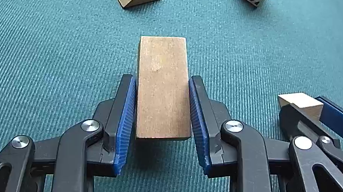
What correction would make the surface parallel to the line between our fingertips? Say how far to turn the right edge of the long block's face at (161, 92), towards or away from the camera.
turn it 4° towards the camera
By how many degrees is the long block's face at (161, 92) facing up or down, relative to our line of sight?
19° up
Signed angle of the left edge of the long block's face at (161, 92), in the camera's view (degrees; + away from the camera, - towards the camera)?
-6
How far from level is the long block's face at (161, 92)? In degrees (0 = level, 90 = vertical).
8°
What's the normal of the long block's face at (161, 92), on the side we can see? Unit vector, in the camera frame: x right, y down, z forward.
(0.13, -0.31, -0.94)
